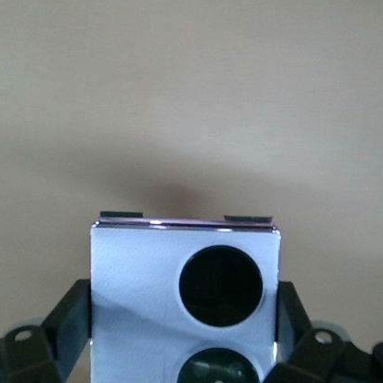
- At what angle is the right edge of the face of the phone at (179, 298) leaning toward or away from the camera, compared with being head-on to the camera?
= 8° toward
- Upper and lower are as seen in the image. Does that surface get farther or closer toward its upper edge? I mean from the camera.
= Closer
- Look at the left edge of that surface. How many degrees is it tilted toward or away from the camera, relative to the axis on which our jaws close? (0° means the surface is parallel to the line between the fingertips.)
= 3° away
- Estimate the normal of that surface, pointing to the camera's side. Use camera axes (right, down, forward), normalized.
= x=-0.09, y=0.10, z=-0.99
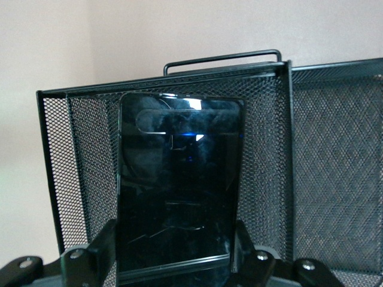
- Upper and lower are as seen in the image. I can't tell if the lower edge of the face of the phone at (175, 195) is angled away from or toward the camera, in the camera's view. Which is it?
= Away
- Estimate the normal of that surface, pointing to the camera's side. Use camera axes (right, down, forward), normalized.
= x=0.04, y=0.09, z=-0.99
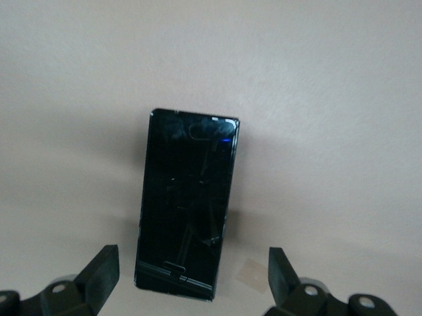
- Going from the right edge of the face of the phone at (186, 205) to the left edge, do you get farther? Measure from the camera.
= Yep
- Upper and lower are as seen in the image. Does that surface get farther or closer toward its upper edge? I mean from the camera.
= Closer
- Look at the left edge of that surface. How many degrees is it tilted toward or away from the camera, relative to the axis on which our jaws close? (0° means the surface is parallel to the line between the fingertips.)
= 7° away
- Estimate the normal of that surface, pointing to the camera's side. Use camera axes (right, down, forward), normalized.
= x=-0.11, y=0.12, z=-0.99
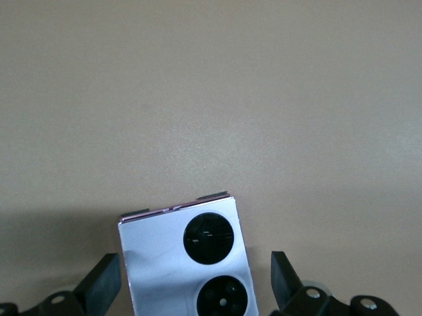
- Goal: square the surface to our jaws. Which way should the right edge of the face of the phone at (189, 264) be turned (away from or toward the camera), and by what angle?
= Turn it 11° toward the camera
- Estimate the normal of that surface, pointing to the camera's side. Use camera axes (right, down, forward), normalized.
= x=0.19, y=-0.11, z=-0.98
